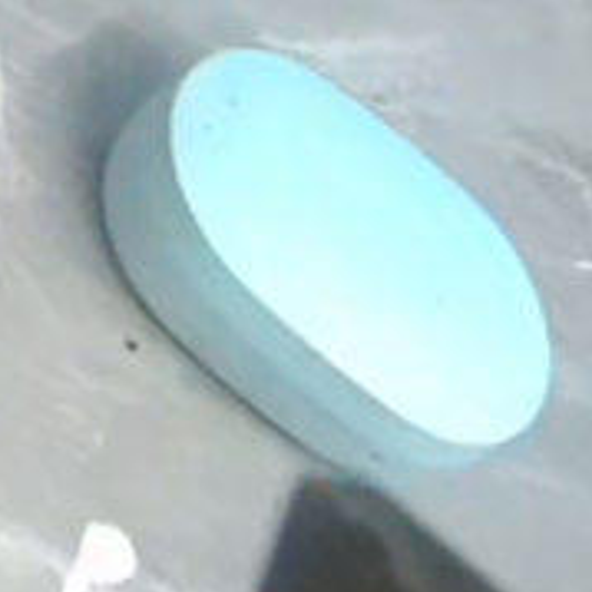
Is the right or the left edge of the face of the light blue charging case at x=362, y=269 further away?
right
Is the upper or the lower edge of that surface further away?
upper
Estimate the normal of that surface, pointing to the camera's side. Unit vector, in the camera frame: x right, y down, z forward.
[0.55, -0.34, -0.76]
